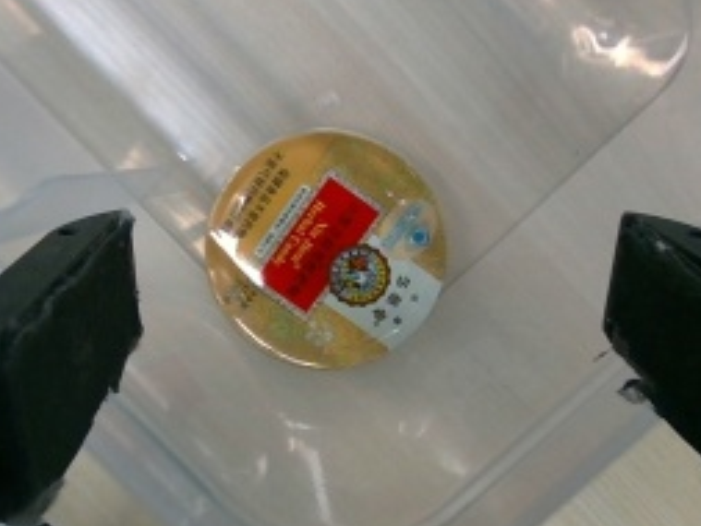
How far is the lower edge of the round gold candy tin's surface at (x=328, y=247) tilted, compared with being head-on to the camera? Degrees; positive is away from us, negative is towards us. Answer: 9
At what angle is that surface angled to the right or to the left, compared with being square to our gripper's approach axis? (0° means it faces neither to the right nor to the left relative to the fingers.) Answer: 0°
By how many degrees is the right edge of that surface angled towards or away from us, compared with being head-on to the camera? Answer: away from us by 1°
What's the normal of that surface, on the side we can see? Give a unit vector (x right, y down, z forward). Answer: [0.05, 0.18, -0.98]
